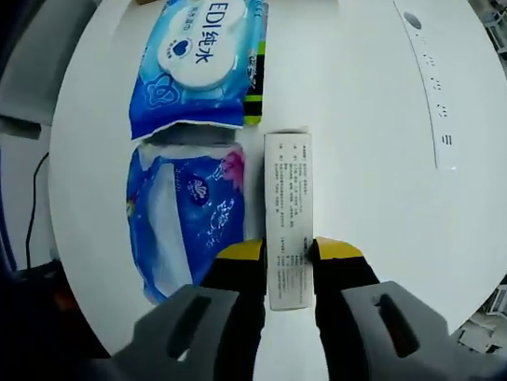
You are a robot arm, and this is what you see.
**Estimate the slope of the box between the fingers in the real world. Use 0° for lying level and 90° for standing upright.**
15 deg

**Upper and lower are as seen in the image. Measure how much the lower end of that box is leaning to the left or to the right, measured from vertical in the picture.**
to the right by 1 deg

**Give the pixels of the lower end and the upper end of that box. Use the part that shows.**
x=289, y=309 and x=287, y=132

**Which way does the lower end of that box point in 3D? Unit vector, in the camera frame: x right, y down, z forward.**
[-0.03, 0.98, -0.19]

